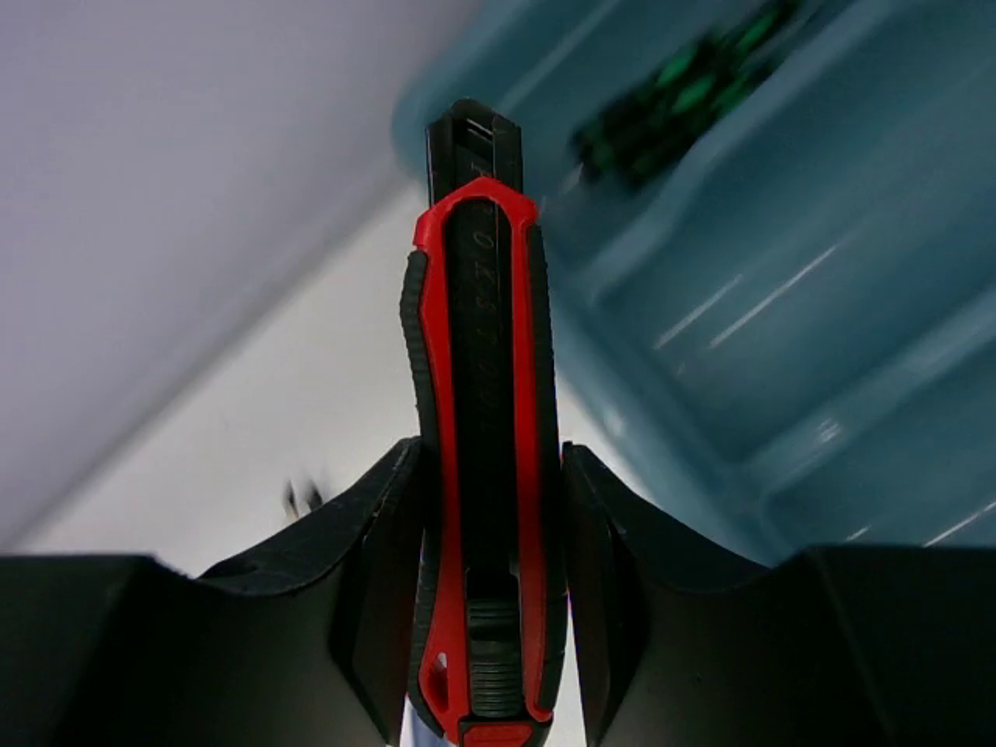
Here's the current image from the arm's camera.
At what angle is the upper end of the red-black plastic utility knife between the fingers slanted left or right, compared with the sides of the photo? 2 deg left
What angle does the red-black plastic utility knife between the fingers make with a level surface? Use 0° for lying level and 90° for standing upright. 12 deg
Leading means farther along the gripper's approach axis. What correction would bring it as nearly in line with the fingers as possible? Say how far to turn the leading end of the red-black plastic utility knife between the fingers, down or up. turn it 44 deg down
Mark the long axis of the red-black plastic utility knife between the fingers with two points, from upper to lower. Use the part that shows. <471, 101> and <494, 746>
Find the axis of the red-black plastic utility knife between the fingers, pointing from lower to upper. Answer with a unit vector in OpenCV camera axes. [-0.03, -1.00, -0.05]
